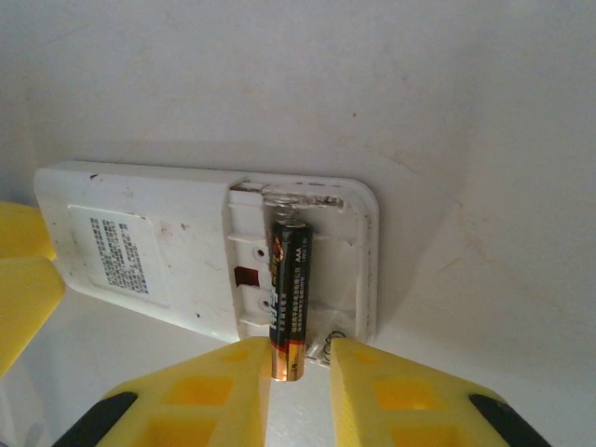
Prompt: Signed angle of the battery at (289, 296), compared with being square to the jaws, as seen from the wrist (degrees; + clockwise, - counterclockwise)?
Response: 1

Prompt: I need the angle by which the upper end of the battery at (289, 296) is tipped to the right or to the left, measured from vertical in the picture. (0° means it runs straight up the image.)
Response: 0 degrees

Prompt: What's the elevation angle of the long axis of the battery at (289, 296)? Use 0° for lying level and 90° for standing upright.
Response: 6 degrees

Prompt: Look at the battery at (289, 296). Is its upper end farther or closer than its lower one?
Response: Closer

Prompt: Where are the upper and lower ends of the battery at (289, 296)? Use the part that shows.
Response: (290, 218) and (288, 380)

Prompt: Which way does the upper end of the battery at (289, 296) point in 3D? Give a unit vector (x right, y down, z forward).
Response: (0.01, -0.97, -0.25)

